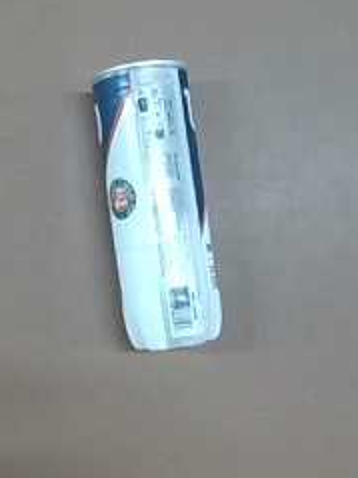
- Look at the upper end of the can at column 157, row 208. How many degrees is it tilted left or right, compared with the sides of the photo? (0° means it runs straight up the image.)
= 9 deg left
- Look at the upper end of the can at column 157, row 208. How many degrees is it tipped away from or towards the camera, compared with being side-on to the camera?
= 2 deg away
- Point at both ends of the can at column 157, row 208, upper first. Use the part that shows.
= column 134, row 63 and column 178, row 347
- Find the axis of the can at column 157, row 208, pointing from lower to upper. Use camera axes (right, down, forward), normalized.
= x=-0.15, y=-0.99, z=0.00
